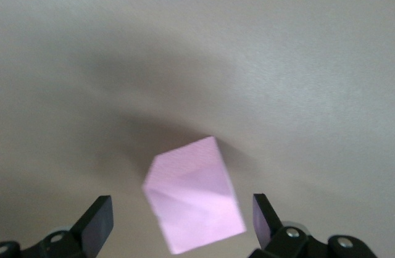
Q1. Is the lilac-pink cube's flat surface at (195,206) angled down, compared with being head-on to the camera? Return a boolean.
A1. True

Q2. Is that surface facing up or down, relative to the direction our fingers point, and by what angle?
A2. 4 degrees down

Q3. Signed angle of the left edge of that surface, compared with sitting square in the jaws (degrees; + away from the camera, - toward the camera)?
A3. 2

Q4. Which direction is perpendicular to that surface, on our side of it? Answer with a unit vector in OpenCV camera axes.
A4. x=-0.04, y=0.25, z=-0.97

